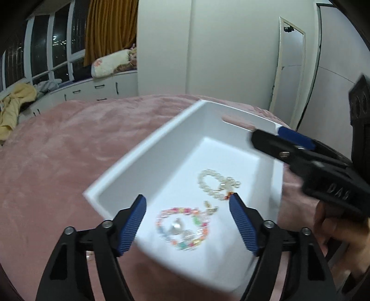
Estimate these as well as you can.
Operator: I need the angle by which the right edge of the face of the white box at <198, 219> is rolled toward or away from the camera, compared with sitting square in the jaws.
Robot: away by 1 degree
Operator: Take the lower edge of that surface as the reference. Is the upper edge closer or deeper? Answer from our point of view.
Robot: deeper
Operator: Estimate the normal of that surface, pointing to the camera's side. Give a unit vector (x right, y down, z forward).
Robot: [0.02, -0.76, -0.65]
